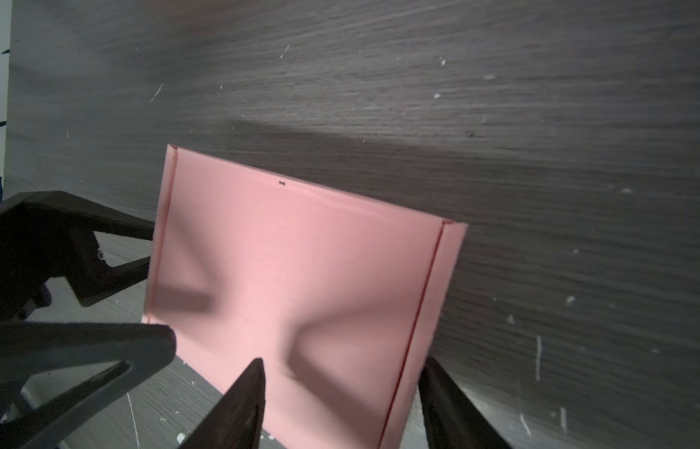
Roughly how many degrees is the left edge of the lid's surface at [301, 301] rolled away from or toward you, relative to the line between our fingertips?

26 degrees away

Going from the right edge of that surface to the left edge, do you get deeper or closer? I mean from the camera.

deeper

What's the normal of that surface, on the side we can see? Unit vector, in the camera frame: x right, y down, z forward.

[-0.41, -0.01, -0.91]

